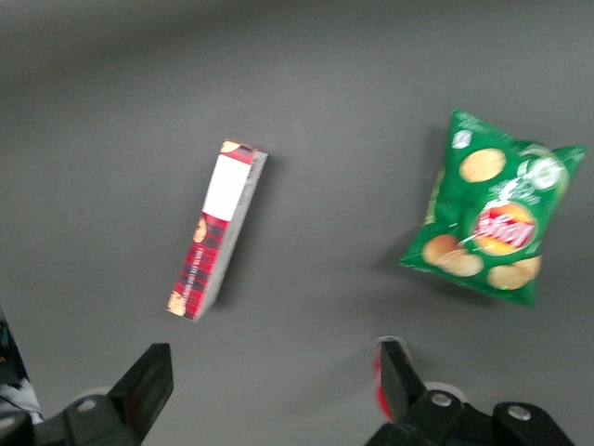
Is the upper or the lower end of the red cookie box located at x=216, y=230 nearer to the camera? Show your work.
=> Ends: upper x=245, y=144; lower x=187, y=319
Axis, lower to upper (right, down, forward): [0.34, -0.93, -0.16]
Result: The upper end.
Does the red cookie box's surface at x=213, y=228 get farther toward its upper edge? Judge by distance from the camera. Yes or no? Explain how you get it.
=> Normal (right, down, forward): [-0.03, 0.14, -0.99]
Result: No.
